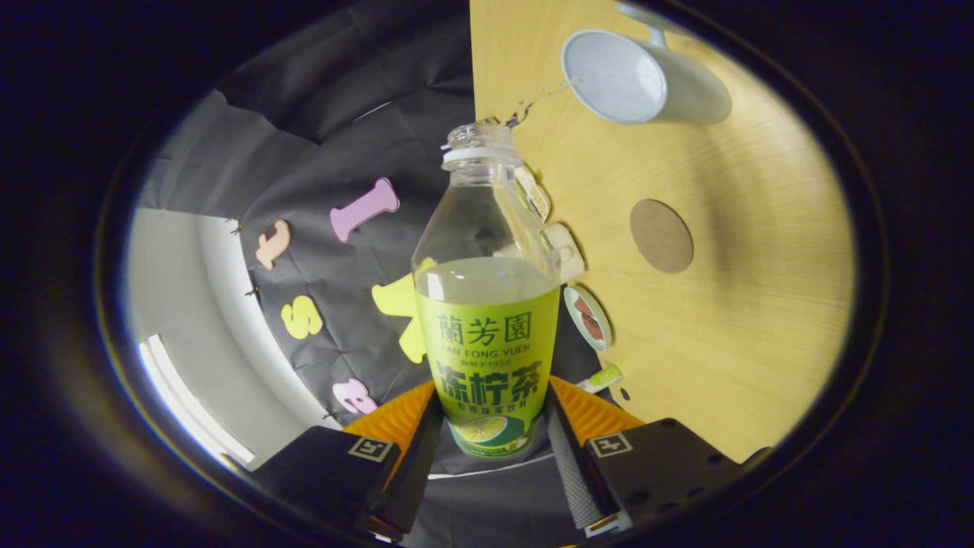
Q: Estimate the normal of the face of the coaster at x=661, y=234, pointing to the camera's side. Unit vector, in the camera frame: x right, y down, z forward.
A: (-0.90, 0.42, 0.08)
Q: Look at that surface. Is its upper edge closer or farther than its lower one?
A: Closer
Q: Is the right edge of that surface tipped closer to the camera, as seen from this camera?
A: Yes
